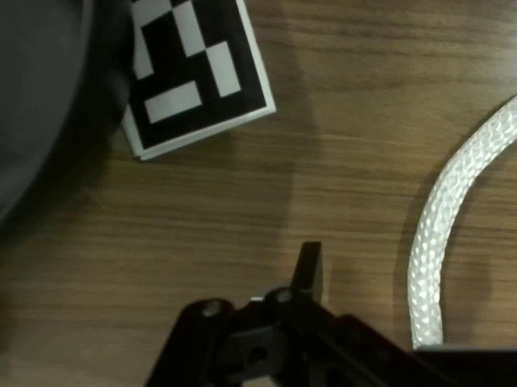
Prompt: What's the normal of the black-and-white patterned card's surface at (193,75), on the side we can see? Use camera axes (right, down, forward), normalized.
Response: (-0.55, 0.23, -0.81)

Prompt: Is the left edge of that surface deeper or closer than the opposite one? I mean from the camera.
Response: deeper

